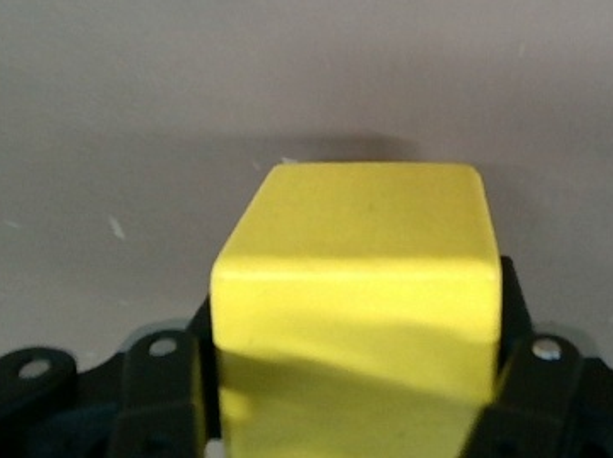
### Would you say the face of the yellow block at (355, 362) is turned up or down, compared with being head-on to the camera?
down

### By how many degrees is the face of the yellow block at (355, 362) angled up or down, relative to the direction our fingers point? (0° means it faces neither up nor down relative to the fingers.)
down by 4°

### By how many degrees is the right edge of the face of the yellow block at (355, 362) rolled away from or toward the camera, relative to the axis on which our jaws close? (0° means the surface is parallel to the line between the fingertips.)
away by 1°

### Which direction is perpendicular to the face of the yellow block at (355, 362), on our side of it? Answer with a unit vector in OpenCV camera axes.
(-0.13, 0.43, -0.89)

